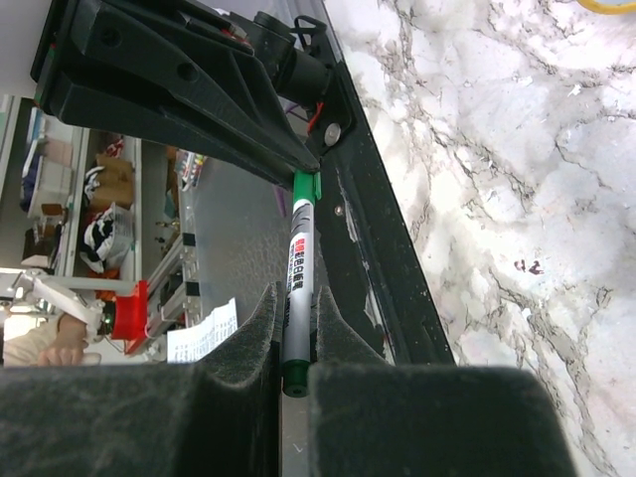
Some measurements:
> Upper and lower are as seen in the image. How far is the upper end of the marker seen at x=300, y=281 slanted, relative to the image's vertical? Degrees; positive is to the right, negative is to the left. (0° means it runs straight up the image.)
3
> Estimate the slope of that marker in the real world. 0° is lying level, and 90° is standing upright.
25°
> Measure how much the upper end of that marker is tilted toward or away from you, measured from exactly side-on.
55° away
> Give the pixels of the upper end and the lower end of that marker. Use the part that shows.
x=306, y=172 and x=293, y=397
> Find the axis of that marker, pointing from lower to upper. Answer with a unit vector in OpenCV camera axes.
[0.00, -0.56, 0.83]
